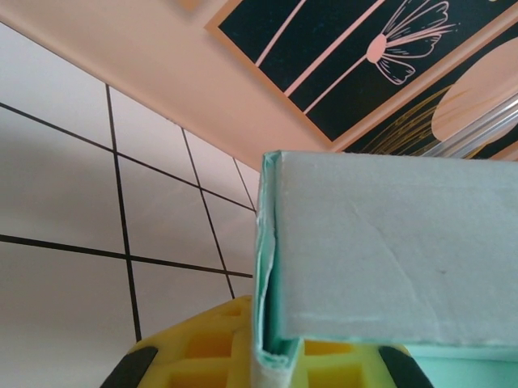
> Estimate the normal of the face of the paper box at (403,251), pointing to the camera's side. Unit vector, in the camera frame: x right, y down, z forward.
(0.06, -0.58, -0.81)
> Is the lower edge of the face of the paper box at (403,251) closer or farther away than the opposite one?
closer
